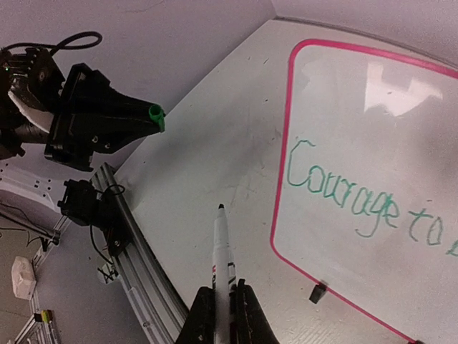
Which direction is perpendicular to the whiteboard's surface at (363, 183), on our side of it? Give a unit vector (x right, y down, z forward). [-0.73, 0.35, -0.58]
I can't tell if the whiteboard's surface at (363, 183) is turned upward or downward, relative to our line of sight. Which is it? down
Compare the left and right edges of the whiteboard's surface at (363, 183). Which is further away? left
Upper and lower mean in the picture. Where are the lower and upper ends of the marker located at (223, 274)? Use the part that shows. (225, 343) and (221, 204)
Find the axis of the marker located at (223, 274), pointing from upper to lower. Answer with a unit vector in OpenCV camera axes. [0.04, 0.48, -0.87]
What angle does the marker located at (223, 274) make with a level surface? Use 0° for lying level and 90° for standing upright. 25 deg
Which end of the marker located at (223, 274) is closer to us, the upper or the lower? lower
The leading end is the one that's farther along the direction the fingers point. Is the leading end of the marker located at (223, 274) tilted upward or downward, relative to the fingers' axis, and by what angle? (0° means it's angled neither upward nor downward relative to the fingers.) 3 deg up
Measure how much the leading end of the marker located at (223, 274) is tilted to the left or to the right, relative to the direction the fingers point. 1 deg left
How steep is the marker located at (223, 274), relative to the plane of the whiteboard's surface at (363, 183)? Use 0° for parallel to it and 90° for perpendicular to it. 40 deg
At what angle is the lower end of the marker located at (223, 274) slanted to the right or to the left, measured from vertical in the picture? 2 deg right
